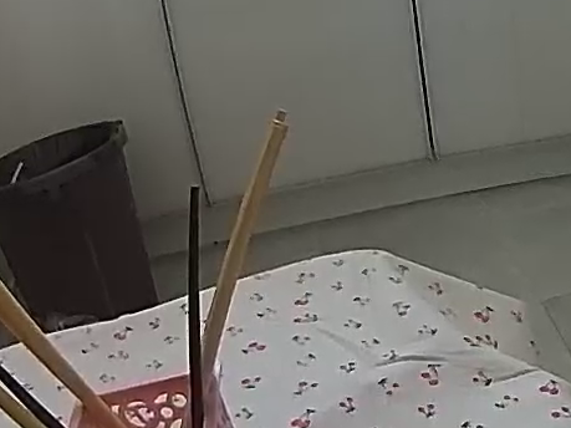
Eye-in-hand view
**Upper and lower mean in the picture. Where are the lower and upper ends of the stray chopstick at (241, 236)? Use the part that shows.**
(203, 363) and (284, 110)

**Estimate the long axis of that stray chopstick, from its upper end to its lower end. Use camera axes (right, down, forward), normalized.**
[-0.32, 0.92, 0.23]

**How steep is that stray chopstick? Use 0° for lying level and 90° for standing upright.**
57 degrees

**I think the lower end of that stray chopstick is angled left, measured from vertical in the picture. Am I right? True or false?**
True

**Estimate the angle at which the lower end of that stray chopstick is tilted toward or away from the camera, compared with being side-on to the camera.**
16 degrees away from the camera

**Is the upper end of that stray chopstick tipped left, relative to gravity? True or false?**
False

